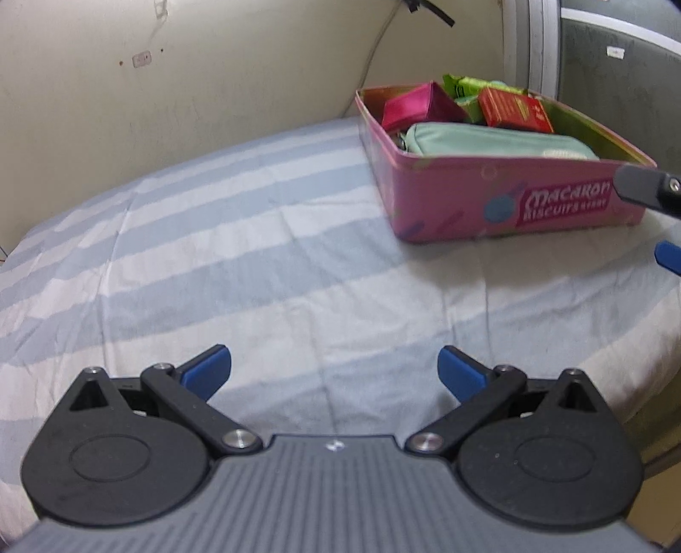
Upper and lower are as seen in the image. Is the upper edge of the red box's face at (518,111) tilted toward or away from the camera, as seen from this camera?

away

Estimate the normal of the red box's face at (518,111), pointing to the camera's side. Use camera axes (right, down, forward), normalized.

[0.04, -0.22, -0.98]

